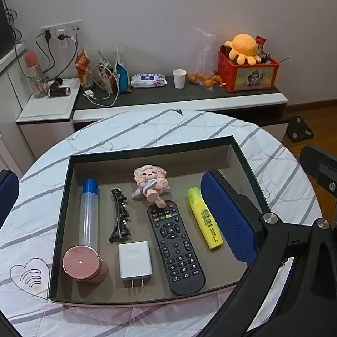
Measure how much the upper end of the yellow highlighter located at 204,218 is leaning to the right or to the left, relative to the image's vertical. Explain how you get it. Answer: Ends: upper 190,188; lower 218,249
Result: To the left by 25°.
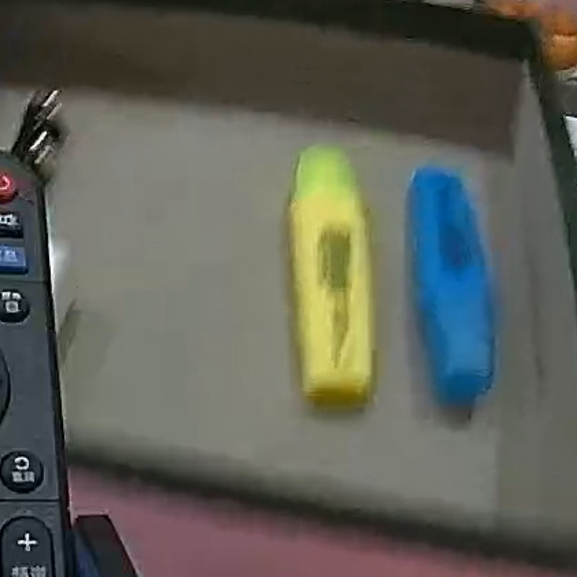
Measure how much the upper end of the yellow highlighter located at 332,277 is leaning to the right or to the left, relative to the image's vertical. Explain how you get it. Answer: Ends: upper 322,146; lower 334,408
Result: To the left by 2°.
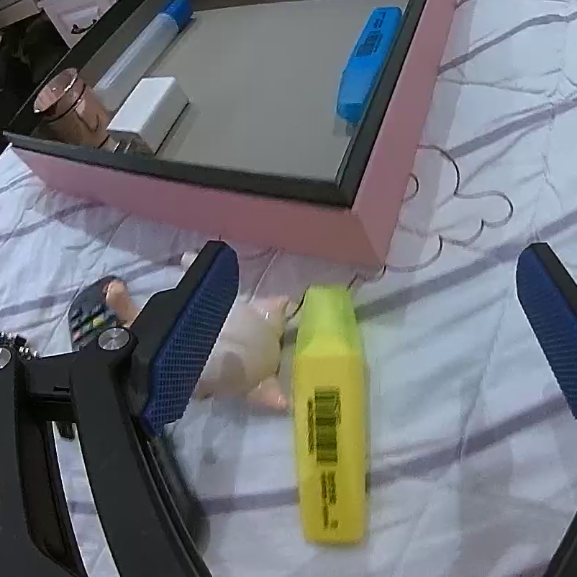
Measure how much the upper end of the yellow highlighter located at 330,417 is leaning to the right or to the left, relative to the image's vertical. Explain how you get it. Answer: Ends: upper 327,285; lower 337,545
Result: To the left by 2°.
